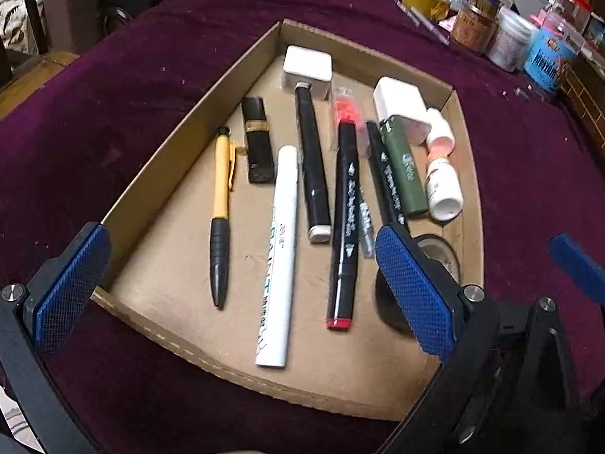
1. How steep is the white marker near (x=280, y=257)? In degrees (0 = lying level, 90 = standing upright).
1°.
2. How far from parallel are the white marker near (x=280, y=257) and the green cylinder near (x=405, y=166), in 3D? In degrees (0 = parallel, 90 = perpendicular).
16°.
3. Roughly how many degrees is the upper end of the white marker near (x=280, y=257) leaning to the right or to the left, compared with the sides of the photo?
To the right by 5°.
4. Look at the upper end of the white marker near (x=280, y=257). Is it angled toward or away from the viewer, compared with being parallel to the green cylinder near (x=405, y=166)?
Away from the viewer.
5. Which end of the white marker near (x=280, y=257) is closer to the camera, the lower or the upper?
The lower end.
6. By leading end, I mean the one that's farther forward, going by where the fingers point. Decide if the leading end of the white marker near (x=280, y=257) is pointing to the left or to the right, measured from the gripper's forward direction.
To the right.
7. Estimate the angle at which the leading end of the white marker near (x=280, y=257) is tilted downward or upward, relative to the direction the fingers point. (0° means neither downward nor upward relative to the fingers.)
Upward by 30°.
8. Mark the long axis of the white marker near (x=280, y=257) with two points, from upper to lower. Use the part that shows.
(x=288, y=145) and (x=268, y=366)
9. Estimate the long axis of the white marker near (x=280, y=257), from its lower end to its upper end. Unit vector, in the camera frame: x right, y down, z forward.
(0.02, -0.88, 0.48)
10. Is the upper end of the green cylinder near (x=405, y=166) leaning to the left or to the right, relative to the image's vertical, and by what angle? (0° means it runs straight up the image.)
To the left by 17°.
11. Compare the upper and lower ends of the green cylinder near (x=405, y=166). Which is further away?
The upper end.
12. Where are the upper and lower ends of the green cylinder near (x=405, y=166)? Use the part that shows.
(x=388, y=117) and (x=419, y=216)
